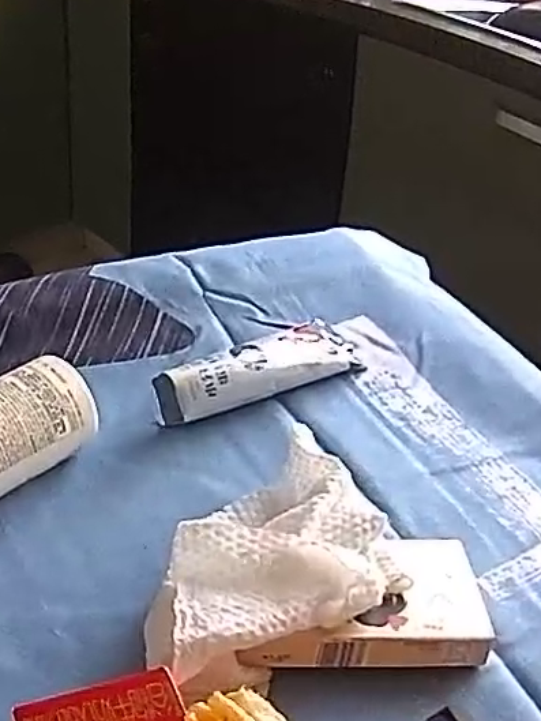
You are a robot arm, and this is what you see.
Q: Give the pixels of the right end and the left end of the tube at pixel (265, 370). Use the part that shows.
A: (375, 336) and (155, 405)
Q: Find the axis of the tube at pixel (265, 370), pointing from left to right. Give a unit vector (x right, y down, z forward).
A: [0.74, -0.23, 0.64]
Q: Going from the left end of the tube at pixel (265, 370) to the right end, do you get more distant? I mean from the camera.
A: yes
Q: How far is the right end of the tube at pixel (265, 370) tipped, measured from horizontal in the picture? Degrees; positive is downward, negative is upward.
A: -18
